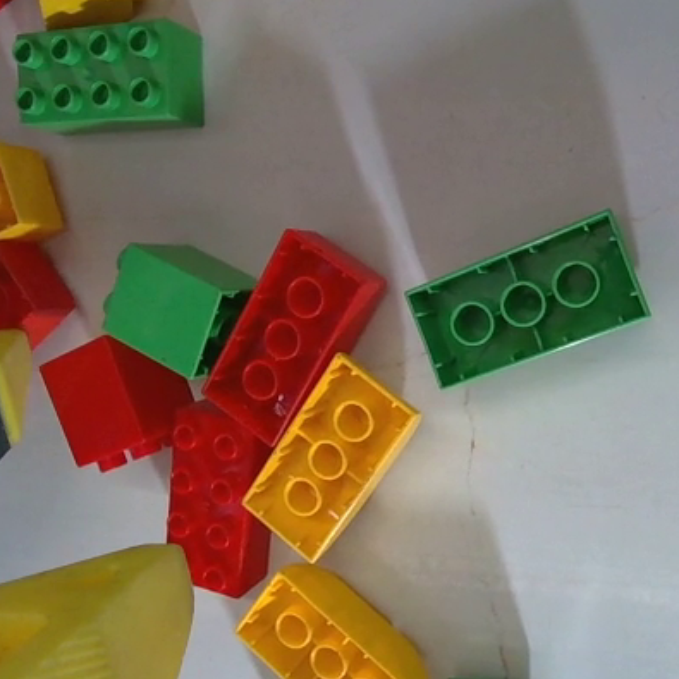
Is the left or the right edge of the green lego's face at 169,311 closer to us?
Right.
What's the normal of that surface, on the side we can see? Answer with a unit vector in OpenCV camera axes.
[-0.42, 0.10, -0.90]
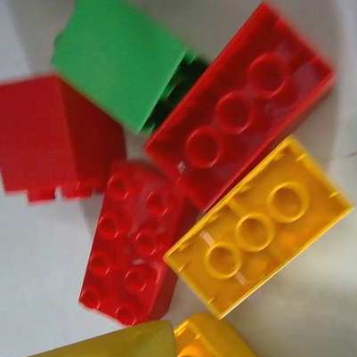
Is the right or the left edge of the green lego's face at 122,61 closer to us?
Right.
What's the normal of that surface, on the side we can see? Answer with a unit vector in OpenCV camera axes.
[-0.44, 0.08, -0.89]
